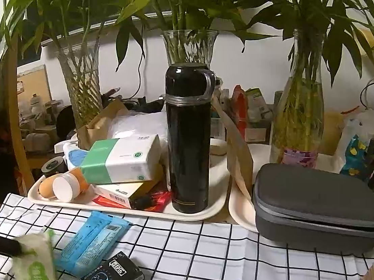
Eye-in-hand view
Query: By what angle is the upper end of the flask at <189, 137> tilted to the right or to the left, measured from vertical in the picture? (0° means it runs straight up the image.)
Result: Left by 2 degrees
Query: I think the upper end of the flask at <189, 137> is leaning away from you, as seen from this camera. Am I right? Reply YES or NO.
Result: NO
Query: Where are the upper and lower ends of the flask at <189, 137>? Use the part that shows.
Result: <187, 63> and <191, 213>
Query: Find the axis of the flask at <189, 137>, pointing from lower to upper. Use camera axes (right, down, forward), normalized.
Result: x=-0.03, y=-0.90, z=-0.43
